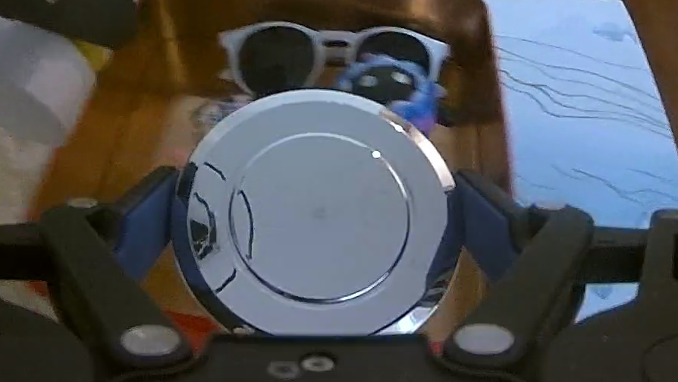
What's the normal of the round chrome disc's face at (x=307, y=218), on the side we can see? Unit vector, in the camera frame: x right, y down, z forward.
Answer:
[0.03, -0.17, -0.99]
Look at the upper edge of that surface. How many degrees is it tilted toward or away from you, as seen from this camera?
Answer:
Away from me by 7°
